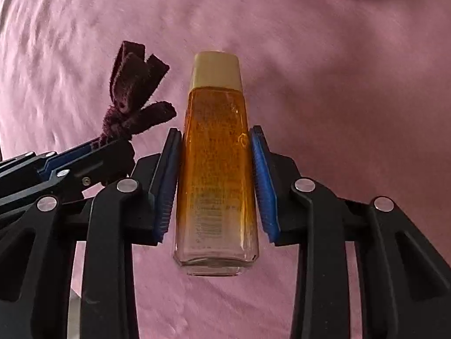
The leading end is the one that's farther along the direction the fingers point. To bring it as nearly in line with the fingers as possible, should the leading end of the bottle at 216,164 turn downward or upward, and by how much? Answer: Turn it 24° down
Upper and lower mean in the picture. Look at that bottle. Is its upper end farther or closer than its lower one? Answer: Farther
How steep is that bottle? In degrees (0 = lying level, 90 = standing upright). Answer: 44°
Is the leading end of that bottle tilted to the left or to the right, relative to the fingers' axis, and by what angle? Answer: 1° right
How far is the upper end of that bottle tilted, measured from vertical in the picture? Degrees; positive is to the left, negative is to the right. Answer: -1
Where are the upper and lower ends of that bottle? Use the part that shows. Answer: 217,51 and 213,275
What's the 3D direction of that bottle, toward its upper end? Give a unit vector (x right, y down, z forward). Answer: [-0.01, -0.87, 0.49]
